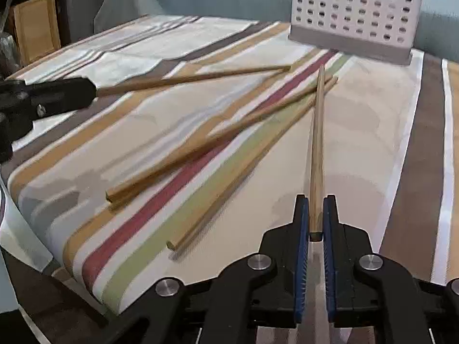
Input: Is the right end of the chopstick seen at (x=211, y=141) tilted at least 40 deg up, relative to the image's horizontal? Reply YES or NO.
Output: NO
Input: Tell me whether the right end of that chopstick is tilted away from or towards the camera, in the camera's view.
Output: Away
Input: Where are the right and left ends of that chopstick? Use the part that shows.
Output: (x=318, y=85) and (x=107, y=201)
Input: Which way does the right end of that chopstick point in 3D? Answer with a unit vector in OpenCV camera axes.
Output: [0.76, -0.48, 0.43]
